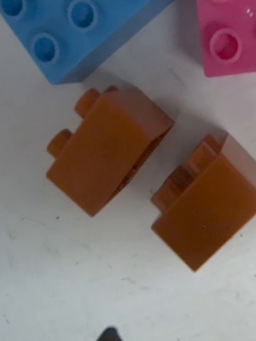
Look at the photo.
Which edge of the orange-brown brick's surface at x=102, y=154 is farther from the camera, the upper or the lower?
the lower edge
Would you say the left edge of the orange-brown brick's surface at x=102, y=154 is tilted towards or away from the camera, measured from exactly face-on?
away
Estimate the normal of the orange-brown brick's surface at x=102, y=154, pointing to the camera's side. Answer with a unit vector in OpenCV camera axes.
(-0.33, 0.27, -0.90)
